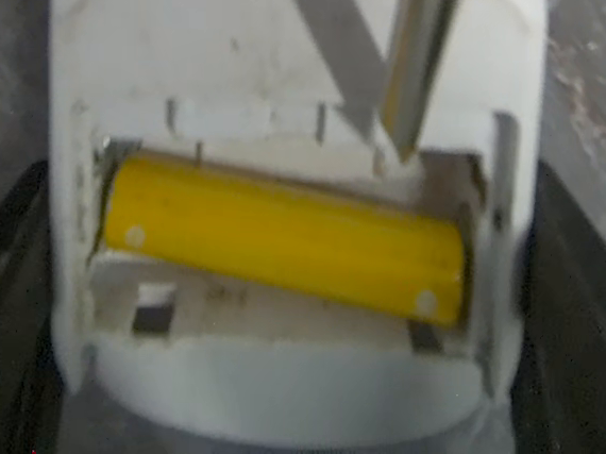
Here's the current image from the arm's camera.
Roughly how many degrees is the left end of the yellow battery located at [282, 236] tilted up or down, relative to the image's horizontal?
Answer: up by 15 degrees
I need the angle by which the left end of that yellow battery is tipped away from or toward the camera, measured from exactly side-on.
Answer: toward the camera by 4 degrees
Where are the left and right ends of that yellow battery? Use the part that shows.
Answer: [109, 190] and [465, 284]
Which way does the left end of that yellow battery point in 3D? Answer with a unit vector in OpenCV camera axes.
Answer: [-0.97, -0.20, -0.09]
